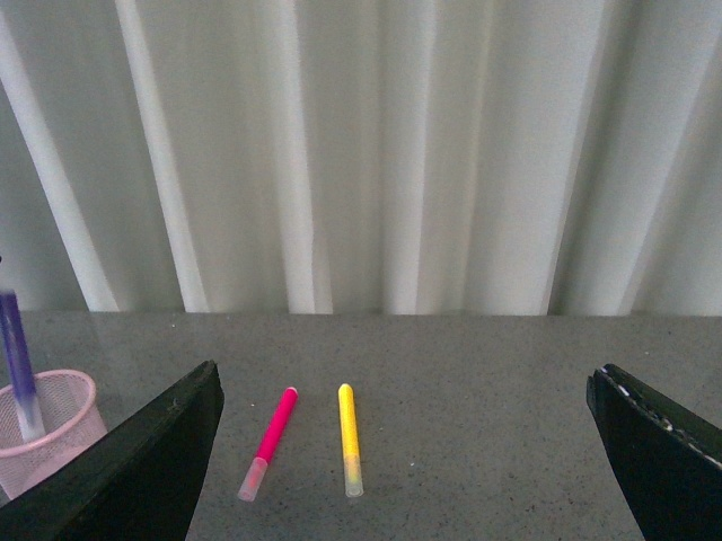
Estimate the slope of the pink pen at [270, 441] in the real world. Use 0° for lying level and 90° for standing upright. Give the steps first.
Ends: lower [243, 500]; upper [294, 387]
Axis, upper to lower (right, down, forward): x=-0.20, y=0.49, z=-0.85
Up: x=-0.01, y=-0.89, z=-0.45
Result: 3 degrees
